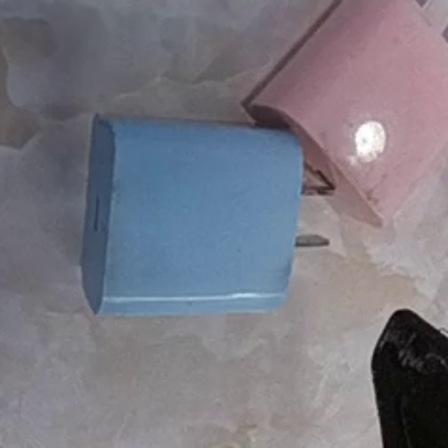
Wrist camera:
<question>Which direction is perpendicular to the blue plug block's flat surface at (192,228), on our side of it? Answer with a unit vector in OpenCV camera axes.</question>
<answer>x=0.32, y=0.21, z=-0.92</answer>
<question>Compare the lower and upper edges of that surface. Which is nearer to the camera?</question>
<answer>Upper.</answer>
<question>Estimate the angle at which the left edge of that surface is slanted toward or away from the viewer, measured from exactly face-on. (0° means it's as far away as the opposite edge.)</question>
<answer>Toward by 16 degrees.</answer>
